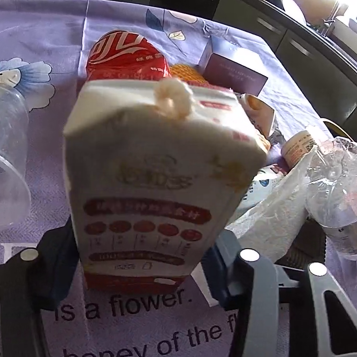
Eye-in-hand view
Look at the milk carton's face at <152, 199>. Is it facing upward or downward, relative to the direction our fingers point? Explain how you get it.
Normal (right, down, forward): x=0.10, y=0.70, z=-0.71
Fingers: x=-0.17, y=-0.38, z=0.91
Result: Down
